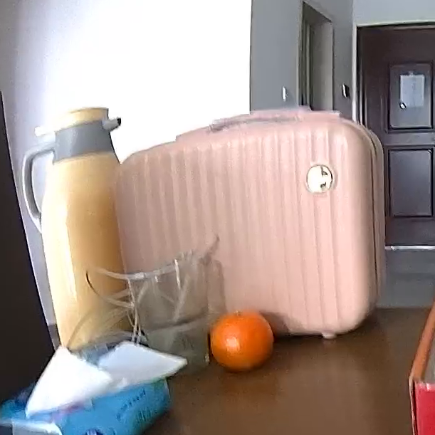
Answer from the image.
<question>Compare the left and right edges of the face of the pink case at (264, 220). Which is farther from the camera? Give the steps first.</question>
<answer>Normal (right, down, forward): x=-0.40, y=0.15, z=-0.90
Result: left</answer>
